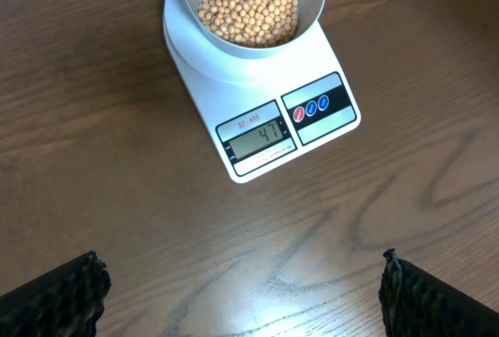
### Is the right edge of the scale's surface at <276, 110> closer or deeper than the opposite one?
Deeper.

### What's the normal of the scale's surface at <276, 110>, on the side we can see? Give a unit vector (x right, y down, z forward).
(0.17, 0.03, -0.99)

